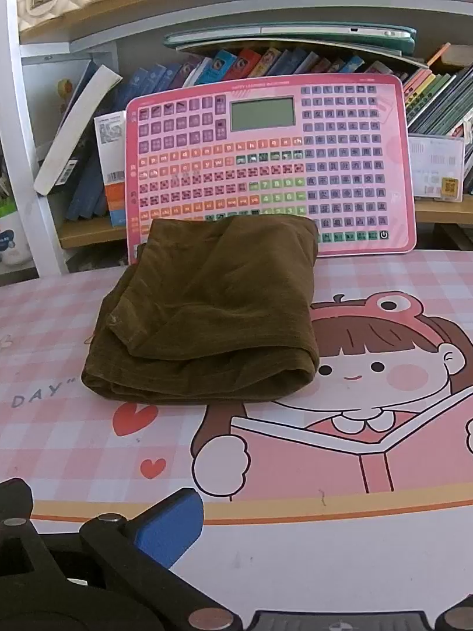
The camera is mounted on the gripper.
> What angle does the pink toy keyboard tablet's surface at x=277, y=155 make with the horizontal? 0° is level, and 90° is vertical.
63 degrees
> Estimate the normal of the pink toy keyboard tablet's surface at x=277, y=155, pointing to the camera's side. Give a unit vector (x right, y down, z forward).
(-0.13, 0.08, -0.99)
